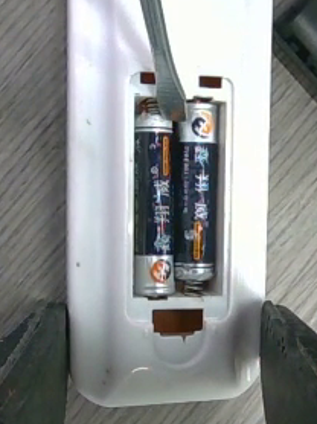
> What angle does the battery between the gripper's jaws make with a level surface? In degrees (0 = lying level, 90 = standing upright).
2 degrees
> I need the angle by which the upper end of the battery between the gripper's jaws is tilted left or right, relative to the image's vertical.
1 degree left
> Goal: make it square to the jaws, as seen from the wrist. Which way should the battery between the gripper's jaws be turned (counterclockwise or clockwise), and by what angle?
turn it 1 degree clockwise
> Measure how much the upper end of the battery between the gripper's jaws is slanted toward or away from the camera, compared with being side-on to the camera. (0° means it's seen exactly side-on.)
2 degrees toward
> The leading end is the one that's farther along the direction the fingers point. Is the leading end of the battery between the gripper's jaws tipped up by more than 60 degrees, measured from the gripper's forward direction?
no
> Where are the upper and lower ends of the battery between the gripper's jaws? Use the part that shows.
<152, 99> and <155, 296>
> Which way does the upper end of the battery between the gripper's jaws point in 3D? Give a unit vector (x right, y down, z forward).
[-0.01, -1.00, -0.06]
